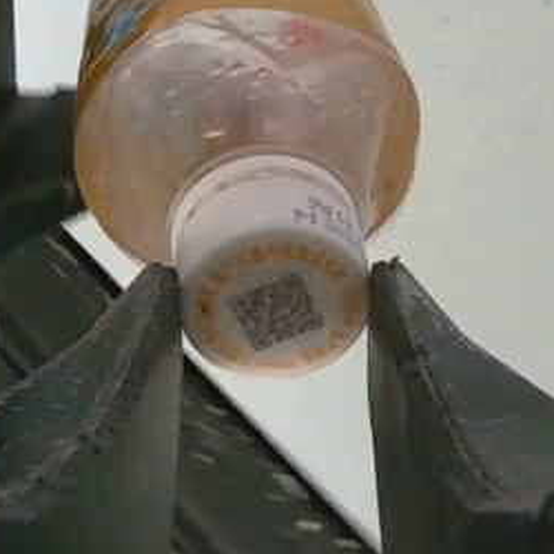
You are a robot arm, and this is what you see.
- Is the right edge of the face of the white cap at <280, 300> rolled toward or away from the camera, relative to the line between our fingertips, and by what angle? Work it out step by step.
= Normal (right, down, forward): [0.06, 0.43, -0.90]
Line between the fingertips: [1.00, -0.01, -0.02]
Result: away by 4 degrees
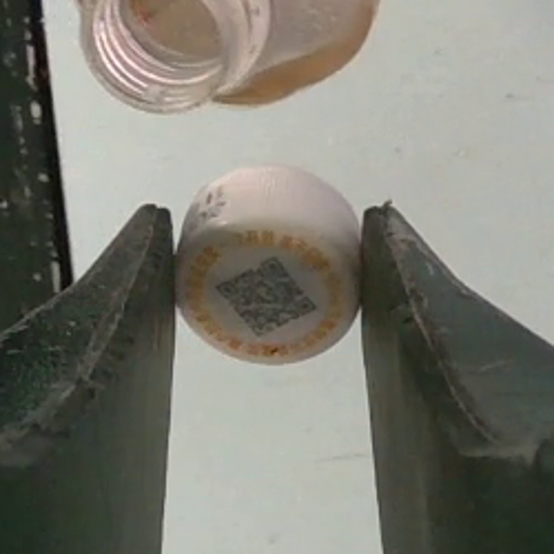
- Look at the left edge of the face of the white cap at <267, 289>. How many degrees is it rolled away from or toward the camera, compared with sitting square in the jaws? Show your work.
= Normal (right, down, forward): [-0.02, 0.58, -0.81]
Line between the fingertips: [1.00, -0.01, -0.01]
Result: away by 1 degree
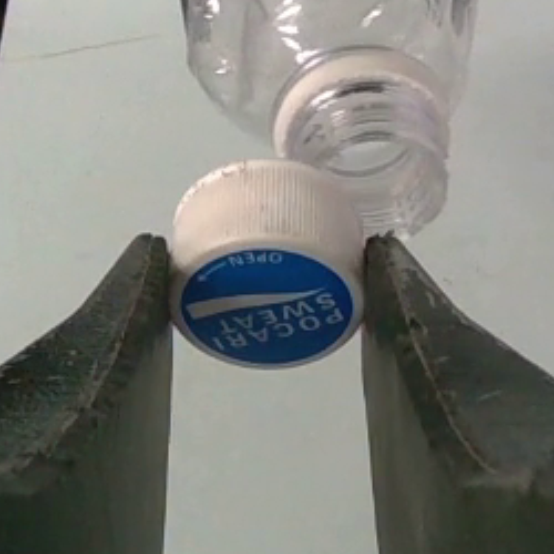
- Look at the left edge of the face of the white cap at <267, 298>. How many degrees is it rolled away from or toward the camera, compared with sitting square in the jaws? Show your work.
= Normal (right, down, forward): [0.00, 0.65, -0.76]
Line between the fingertips: [1.00, -0.01, -0.01]
Result: 0 degrees
